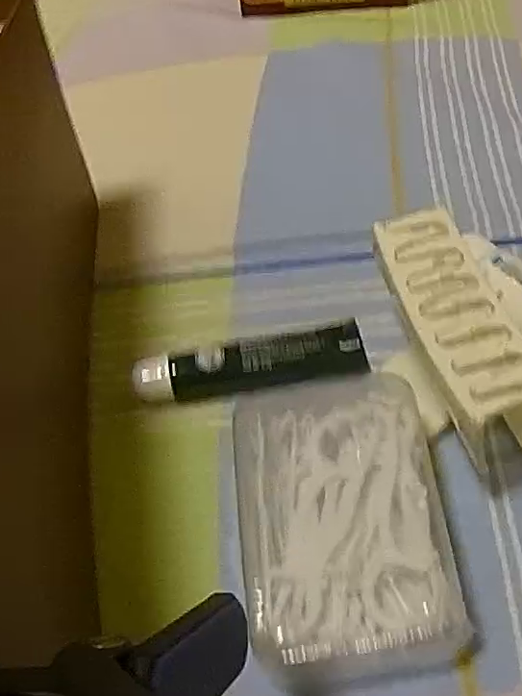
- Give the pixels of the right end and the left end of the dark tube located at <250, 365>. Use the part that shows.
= <367, 343> and <133, 389>
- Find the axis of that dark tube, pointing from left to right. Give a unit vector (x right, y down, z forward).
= x=0.98, y=-0.18, z=0.08
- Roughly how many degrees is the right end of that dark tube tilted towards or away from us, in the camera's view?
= 4° away
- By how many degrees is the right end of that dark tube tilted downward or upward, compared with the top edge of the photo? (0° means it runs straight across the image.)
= 11° up
